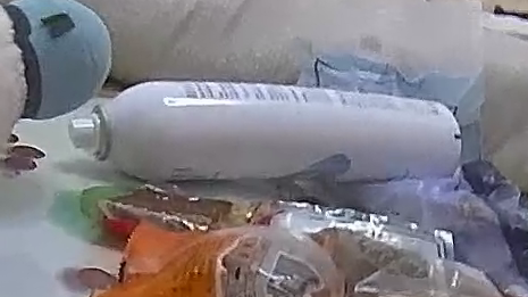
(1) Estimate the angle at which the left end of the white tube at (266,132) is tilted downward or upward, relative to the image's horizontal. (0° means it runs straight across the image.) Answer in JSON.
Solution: {"direction": "up", "degrees": 1}
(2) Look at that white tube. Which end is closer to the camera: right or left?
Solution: Left
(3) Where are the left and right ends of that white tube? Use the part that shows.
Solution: (70,137) and (461,146)
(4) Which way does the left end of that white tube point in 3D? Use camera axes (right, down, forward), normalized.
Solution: x=-0.92, y=0.00, z=-0.39
